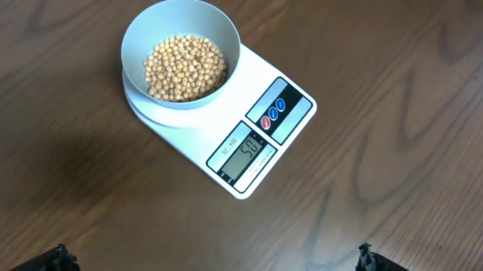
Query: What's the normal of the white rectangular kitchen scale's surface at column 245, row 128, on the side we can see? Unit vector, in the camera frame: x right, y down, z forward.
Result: [0.16, -0.24, -0.96]
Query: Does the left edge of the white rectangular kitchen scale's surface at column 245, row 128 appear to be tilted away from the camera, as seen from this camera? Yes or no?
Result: no
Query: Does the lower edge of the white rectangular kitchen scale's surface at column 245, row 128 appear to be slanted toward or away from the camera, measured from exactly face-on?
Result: toward
